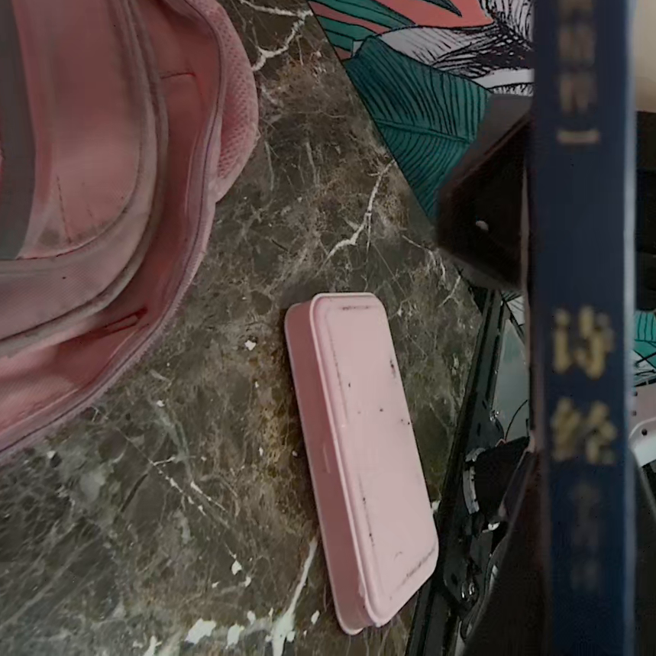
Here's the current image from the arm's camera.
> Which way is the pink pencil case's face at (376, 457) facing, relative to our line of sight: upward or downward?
Up.
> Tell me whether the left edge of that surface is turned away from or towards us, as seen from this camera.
Towards.
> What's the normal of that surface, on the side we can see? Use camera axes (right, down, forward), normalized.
x=0.75, y=-0.28, z=-0.60
